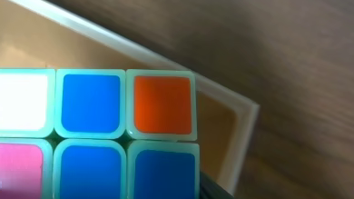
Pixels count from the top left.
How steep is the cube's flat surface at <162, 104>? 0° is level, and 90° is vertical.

5°

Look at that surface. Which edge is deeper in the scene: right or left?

Right

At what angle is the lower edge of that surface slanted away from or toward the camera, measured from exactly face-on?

Toward by 8°

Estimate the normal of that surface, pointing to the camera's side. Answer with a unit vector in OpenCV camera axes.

x=0.28, y=-0.16, z=-0.95

